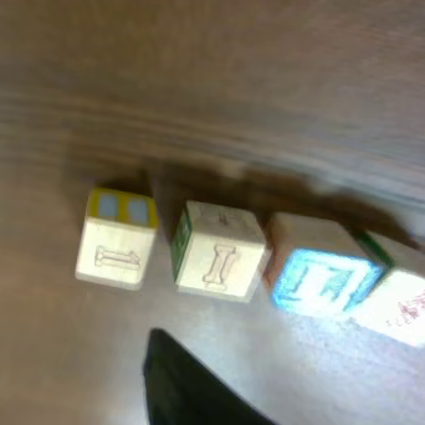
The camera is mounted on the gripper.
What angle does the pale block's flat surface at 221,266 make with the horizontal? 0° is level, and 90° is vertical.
4°
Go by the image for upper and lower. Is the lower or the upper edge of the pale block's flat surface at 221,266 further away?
lower
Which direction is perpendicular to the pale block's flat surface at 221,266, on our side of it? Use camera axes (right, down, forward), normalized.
x=0.09, y=0.50, z=-0.86
